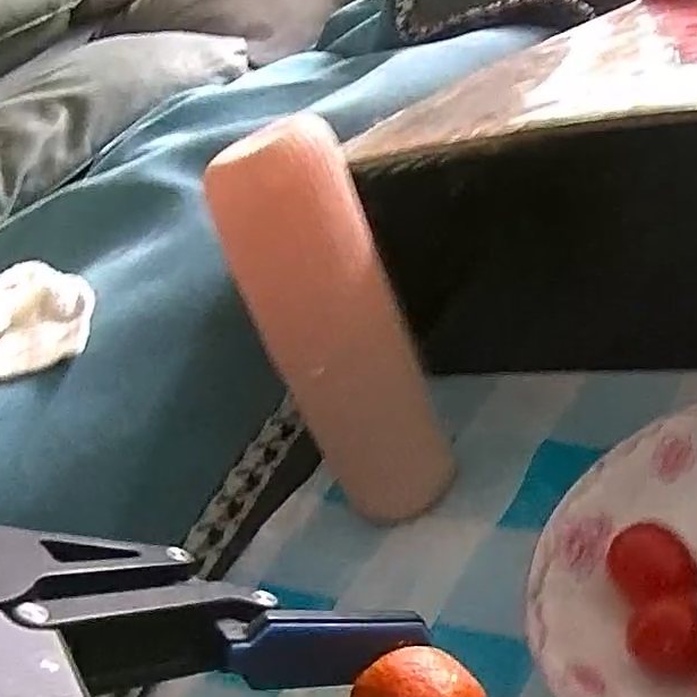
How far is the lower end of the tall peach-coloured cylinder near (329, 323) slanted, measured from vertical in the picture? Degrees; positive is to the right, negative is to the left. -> 24
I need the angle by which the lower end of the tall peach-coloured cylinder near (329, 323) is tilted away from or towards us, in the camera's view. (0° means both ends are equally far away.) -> away by 23 degrees
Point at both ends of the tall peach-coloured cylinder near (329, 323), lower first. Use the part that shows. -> (419, 512) and (253, 131)
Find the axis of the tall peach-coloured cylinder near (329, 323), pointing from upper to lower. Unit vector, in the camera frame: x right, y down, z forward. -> x=0.40, y=0.83, z=0.39
